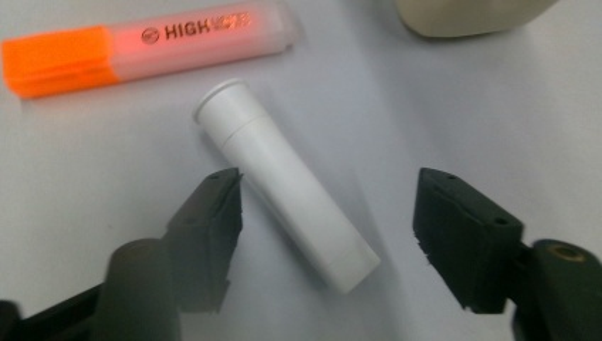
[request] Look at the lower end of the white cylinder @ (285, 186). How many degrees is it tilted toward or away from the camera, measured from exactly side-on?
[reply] 4° toward.
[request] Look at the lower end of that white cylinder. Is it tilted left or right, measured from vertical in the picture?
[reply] Right.
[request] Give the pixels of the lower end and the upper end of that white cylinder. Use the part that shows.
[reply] (360, 281) and (211, 90)
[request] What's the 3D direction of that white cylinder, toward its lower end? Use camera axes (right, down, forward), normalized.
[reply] [0.62, 0.78, -0.08]
